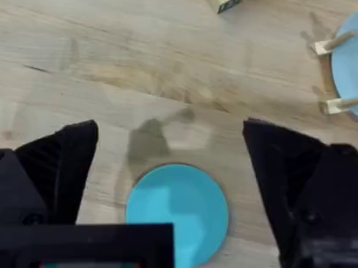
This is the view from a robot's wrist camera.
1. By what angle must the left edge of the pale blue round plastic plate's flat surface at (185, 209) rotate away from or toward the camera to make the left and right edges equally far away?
turn it 1° away from the camera
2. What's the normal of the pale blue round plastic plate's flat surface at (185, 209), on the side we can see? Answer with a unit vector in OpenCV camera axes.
(0.00, 0.01, -1.00)
